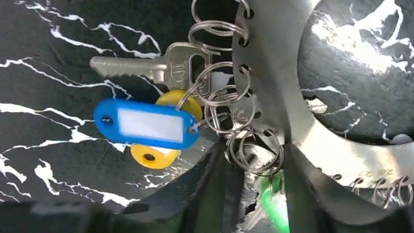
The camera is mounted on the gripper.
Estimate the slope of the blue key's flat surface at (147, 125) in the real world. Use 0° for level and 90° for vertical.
1°

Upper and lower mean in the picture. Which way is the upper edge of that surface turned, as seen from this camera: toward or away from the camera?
toward the camera

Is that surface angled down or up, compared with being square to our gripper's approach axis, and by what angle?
up by 23°

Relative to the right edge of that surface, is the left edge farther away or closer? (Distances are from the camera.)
farther away

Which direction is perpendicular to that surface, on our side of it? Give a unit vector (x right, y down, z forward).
(-0.17, 0.47, -0.86)

